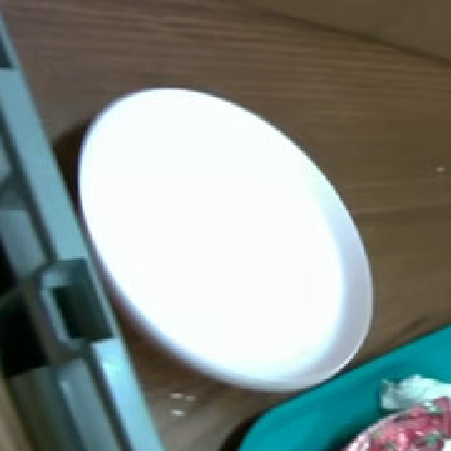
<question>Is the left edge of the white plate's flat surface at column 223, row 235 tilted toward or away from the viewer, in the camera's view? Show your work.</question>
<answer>Normal (right, down, forward): (0.46, -0.31, -0.83)
Result: Toward.</answer>
